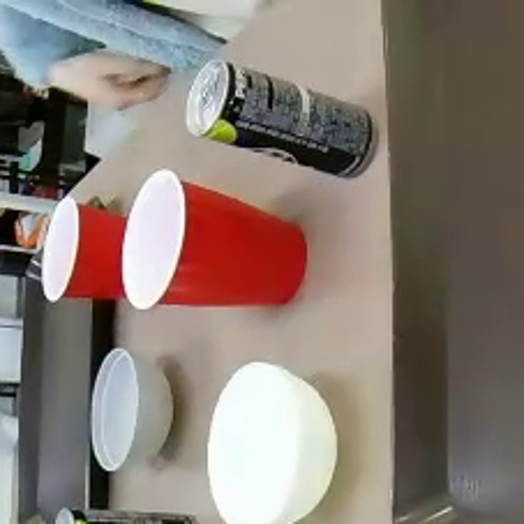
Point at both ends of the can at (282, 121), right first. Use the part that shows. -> (372, 152) and (190, 93)
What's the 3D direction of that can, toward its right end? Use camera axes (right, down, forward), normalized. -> [0.85, 0.20, 0.48]
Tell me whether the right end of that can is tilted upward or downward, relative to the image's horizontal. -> down
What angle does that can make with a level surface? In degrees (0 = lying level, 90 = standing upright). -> 87°
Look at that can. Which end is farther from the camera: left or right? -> right
